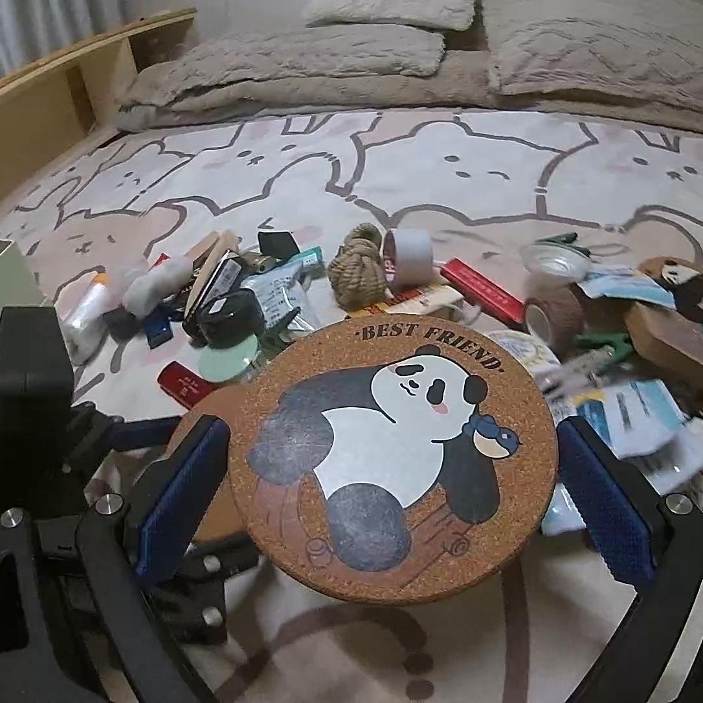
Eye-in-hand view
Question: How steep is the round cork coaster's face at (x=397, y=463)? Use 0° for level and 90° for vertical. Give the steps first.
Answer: Normal (right, down, forward): [-0.11, -0.61, -0.78]
Up: [-0.17, -0.65, -0.74]
Result: 4°.

